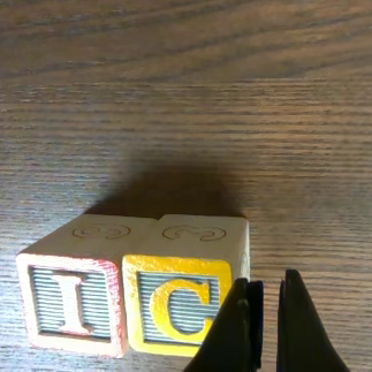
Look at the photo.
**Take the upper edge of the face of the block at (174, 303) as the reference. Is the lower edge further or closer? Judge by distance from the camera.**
further

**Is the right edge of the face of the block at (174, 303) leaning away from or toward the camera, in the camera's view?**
toward the camera

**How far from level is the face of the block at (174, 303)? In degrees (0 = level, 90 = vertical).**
2 degrees

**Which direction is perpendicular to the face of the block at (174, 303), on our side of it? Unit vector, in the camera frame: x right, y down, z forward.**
x=-0.30, y=0.24, z=-0.92

